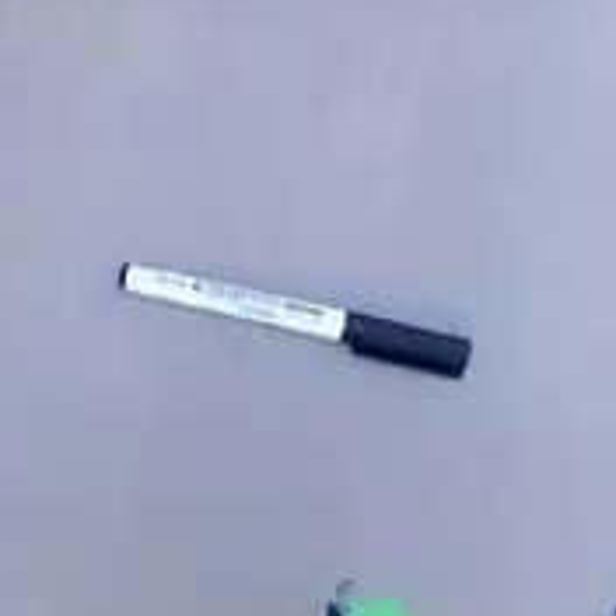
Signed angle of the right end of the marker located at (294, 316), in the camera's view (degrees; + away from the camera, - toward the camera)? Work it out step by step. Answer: Ends: right (469, 360); left (120, 273)
Axis, left to right (right, down, forward): x=0.97, y=0.24, z=0.01
Result: 0
